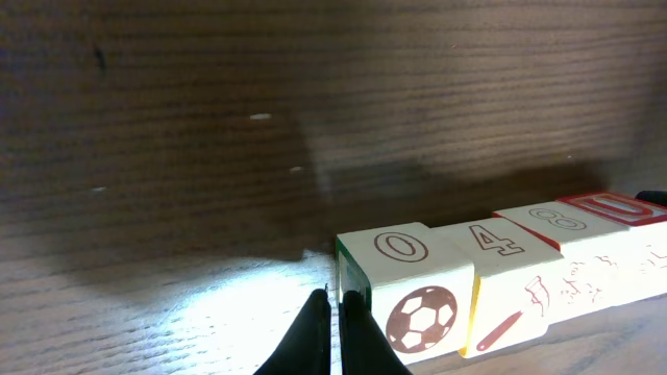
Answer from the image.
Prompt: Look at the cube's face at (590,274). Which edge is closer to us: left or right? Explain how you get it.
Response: Normal (right, down, forward): x=0.28, y=0.22, z=-0.93
Result: left

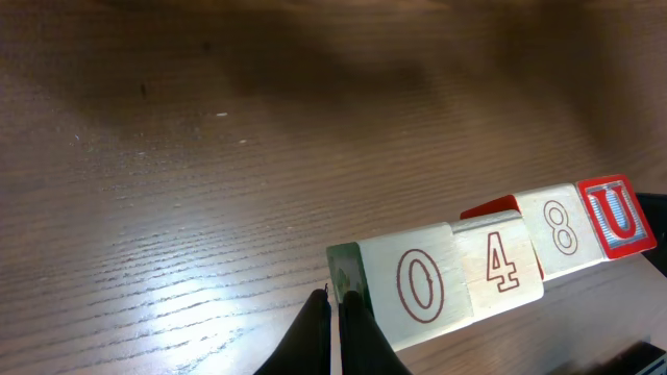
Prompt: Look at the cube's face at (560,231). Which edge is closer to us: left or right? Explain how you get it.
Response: Normal (right, down, forward): x=0.27, y=-0.30, z=-0.92
Result: left

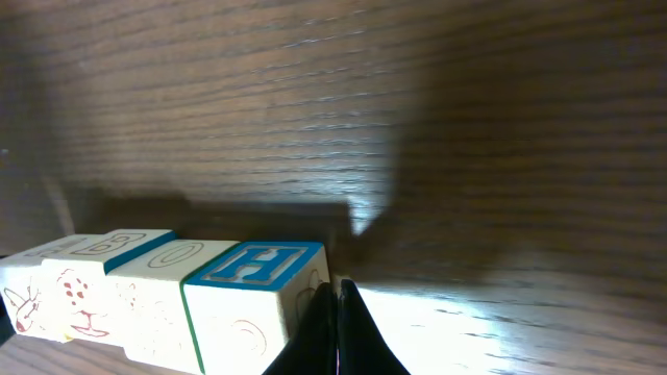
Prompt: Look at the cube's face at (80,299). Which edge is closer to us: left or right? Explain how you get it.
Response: Normal (right, down, forward): x=-0.33, y=0.23, z=-0.91
Result: right

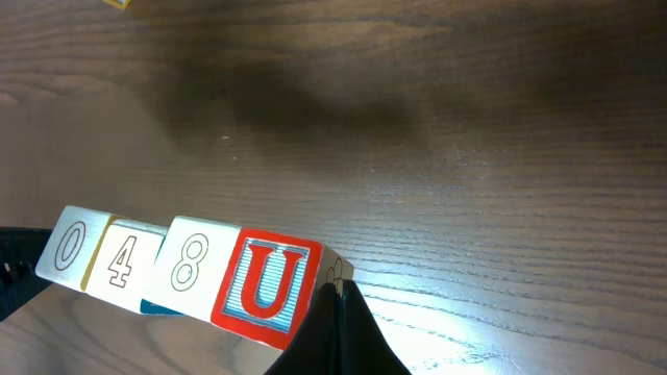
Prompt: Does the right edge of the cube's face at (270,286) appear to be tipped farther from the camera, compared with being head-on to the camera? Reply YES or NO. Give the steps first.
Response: Normal (right, down, forward): x=-0.32, y=-0.36, z=-0.88
Result: NO

